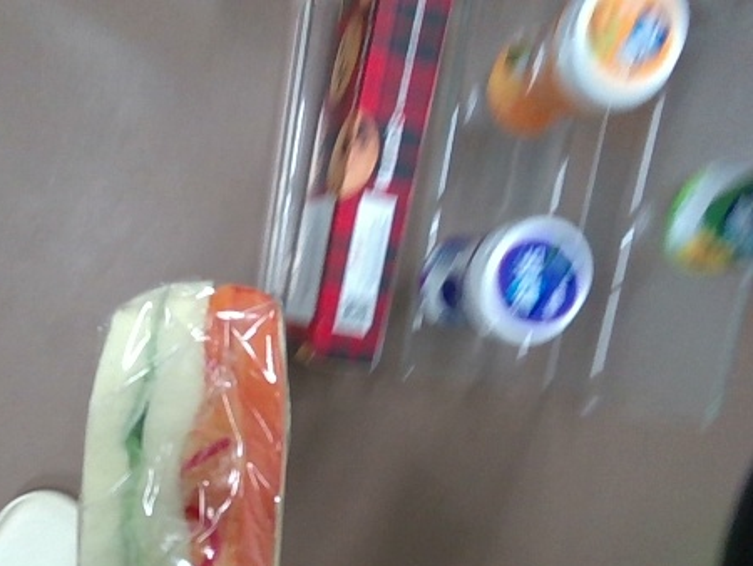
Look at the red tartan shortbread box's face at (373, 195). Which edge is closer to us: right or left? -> left
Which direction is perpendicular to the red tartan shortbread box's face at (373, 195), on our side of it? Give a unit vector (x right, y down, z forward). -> (0.33, 0.00, -0.94)
